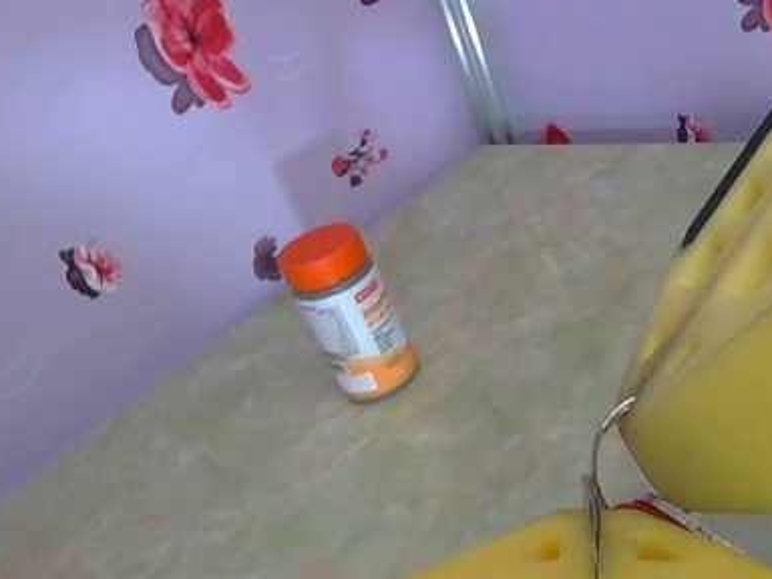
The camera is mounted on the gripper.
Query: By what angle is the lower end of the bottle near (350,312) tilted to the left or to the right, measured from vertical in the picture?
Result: 28 deg right.
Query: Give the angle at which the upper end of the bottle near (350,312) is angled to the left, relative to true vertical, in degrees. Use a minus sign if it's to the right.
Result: 1
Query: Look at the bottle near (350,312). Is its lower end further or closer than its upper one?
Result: Further.
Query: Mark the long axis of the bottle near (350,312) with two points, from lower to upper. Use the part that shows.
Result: (391,392) and (307,231)
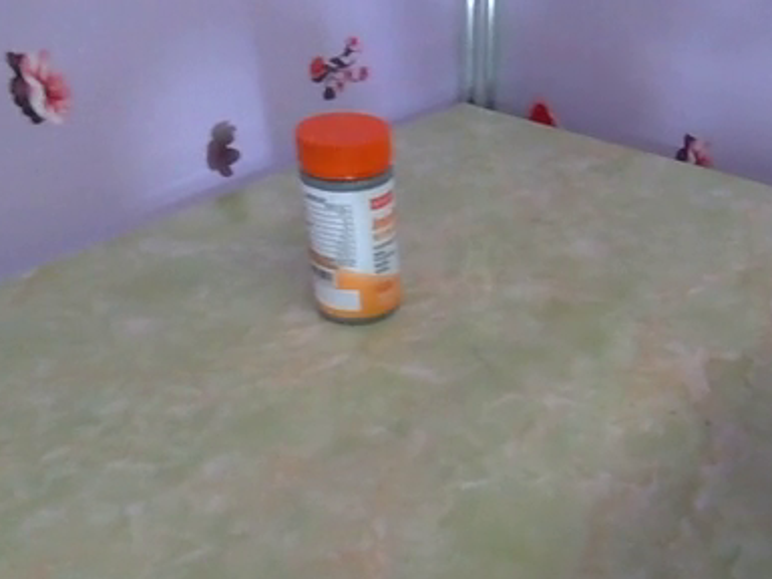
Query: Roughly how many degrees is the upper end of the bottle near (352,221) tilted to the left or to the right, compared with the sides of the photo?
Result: 5 deg left.
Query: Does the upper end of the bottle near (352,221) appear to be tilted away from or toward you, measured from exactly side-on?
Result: Toward.
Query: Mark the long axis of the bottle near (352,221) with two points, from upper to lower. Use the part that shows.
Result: (343,113) and (360,323)
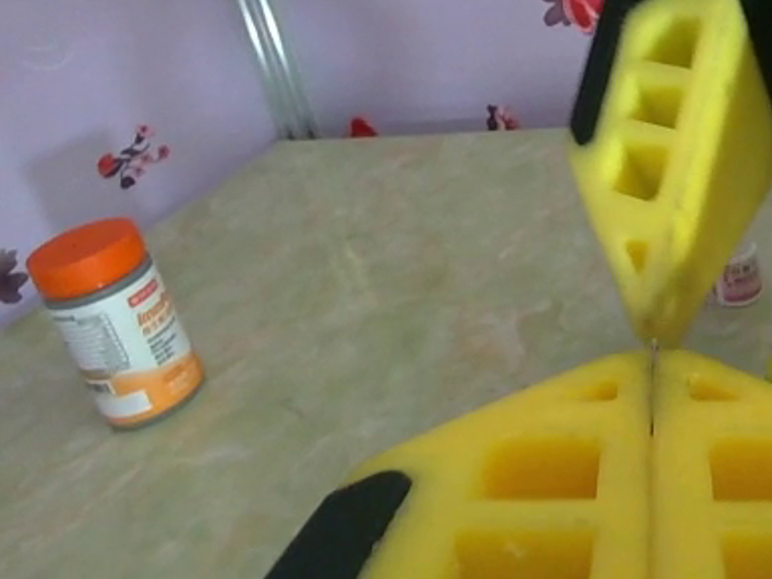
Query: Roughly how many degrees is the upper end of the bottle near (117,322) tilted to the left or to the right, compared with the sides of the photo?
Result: 26 deg left.
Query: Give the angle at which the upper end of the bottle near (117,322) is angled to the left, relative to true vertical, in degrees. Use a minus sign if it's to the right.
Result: 0
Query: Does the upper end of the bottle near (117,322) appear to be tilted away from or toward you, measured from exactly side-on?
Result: Toward.
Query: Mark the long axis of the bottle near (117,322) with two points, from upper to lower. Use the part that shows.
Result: (71,229) and (162,415)
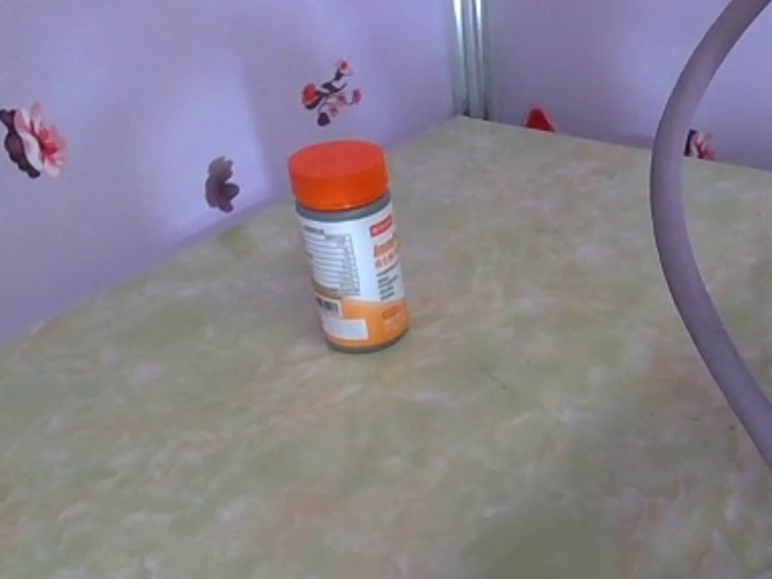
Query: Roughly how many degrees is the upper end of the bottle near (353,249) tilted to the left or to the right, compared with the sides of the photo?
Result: 11 deg left.
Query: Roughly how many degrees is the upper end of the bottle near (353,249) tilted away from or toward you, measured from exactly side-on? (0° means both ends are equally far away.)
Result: 23 deg toward.
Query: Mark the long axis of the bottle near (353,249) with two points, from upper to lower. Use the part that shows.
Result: (332,141) and (373,350)
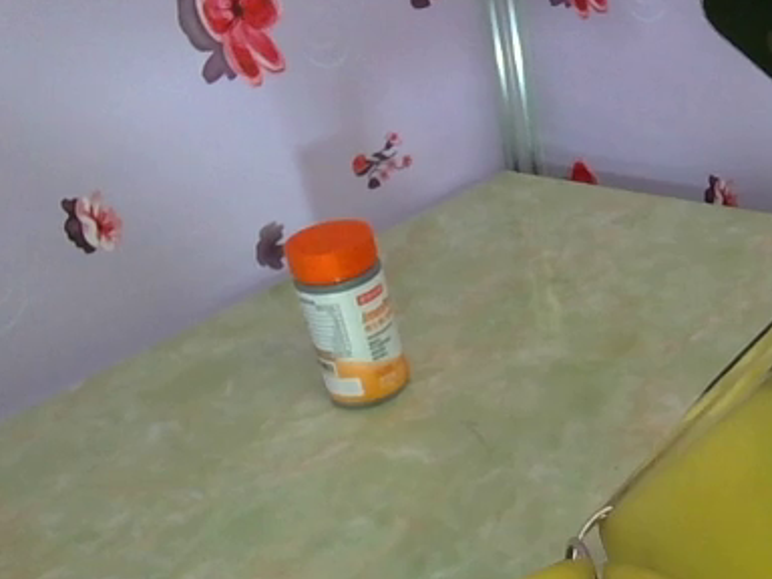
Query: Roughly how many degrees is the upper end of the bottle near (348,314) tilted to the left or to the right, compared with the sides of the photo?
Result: 17 deg left.
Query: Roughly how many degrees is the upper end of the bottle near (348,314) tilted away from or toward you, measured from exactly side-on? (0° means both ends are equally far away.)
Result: 23 deg toward.
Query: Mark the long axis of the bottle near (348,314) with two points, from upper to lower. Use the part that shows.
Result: (321,223) and (374,404)
